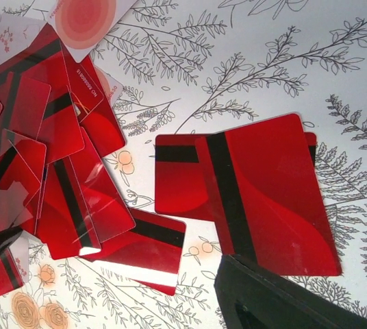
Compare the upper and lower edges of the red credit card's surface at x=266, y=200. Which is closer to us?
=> upper
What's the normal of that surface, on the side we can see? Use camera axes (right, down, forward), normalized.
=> x=-0.28, y=0.07, z=-0.96
